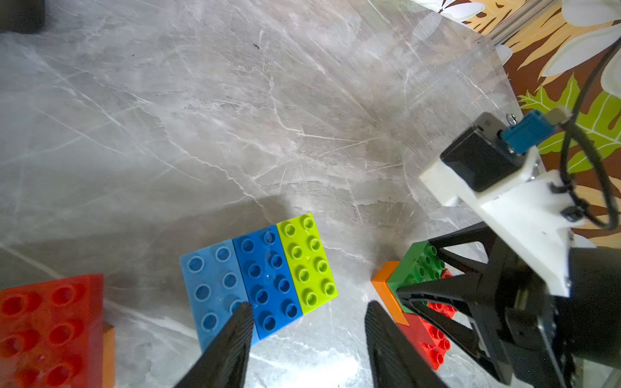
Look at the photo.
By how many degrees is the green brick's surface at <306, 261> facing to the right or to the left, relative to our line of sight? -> 24 degrees right
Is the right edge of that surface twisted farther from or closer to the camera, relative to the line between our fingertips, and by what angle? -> 25 degrees farther
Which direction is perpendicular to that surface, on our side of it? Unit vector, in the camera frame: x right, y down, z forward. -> (0.42, -0.27, -0.87)
